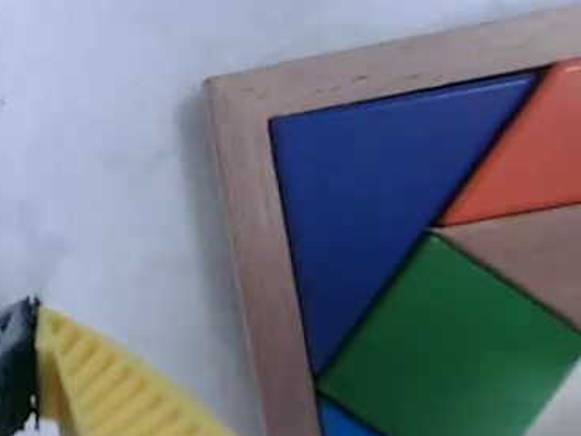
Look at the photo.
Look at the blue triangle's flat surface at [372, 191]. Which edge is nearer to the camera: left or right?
The left edge.
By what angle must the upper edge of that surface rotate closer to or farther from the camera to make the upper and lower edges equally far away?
Turn it 2 deg farther from the camera.
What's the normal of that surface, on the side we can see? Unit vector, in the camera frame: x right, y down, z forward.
x=0.22, y=0.07, z=-0.97
